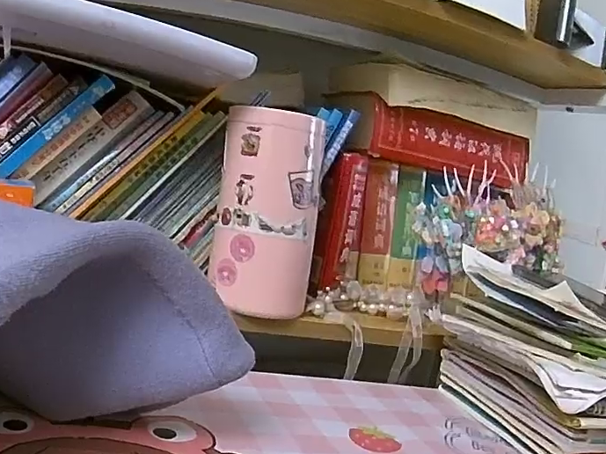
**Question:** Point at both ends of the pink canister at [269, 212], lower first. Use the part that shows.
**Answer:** [256, 316] and [278, 109]

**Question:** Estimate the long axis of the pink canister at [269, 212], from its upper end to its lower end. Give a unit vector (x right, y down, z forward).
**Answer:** [-0.14, 0.99, 0.05]

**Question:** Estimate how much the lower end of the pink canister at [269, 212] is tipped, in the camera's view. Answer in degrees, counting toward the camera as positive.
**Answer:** -2

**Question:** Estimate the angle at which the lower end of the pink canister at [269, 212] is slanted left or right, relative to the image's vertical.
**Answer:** Left by 6 deg.

